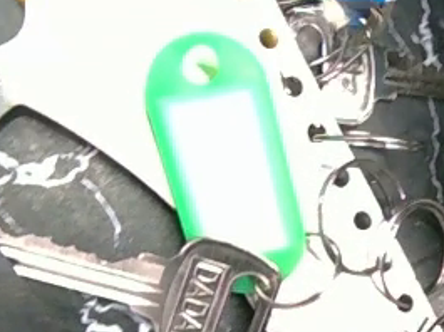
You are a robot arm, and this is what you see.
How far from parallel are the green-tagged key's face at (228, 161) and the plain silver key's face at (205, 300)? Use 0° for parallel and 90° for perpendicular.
13°.
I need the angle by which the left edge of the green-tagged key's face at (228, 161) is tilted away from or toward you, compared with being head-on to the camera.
8° toward.
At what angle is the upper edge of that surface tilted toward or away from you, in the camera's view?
9° away.
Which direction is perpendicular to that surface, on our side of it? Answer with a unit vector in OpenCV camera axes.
(0.14, -0.14, -0.98)
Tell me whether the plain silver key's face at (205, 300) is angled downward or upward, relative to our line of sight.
Down.
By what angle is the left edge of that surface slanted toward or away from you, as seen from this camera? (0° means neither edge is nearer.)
7° toward.
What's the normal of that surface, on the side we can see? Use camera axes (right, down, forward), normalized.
(0.13, 0.08, -0.99)
